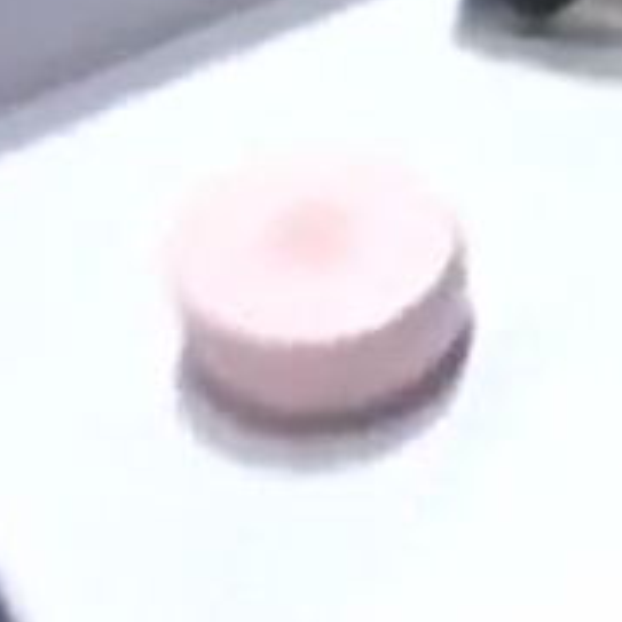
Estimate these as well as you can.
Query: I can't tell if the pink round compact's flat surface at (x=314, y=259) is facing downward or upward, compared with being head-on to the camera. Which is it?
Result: Up
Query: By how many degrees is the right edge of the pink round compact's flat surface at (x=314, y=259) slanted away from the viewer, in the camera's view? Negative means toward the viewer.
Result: -12
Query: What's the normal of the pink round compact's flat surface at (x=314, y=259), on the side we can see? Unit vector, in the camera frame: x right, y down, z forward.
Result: (-0.16, -0.67, -0.73)
